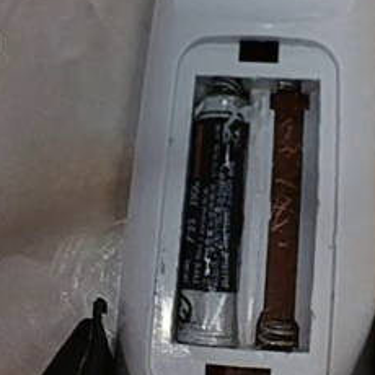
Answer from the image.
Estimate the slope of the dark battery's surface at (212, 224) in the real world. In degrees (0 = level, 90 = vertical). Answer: 3°
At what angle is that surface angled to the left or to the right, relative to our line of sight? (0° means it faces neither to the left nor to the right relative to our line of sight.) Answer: left by 5°
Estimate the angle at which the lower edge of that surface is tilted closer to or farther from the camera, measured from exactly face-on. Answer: closer by 7°
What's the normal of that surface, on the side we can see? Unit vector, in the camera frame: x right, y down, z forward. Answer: (-0.12, -0.18, -0.98)
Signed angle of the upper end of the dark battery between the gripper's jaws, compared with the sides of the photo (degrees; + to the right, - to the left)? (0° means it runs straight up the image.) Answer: 3
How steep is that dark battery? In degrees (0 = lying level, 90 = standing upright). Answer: 2°
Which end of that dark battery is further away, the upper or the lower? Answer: upper
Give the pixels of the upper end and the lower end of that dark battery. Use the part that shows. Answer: (220, 79) and (205, 345)
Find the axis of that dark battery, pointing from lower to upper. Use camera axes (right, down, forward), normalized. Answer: (0.07, -0.98, 0.18)
